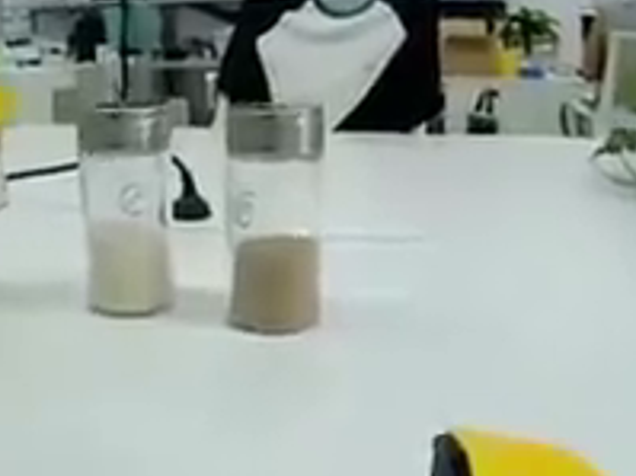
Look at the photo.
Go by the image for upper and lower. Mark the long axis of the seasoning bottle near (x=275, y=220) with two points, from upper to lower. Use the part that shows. (x=273, y=106) and (x=276, y=333)
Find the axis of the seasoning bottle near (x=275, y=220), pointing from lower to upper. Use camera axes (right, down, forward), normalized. x=0.00, y=-0.96, z=-0.29
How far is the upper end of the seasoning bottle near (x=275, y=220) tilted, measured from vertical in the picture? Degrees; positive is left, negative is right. 1
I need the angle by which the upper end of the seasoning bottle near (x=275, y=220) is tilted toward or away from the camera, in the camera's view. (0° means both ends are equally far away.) toward by 16 degrees
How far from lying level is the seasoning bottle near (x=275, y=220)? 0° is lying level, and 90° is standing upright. 89 degrees
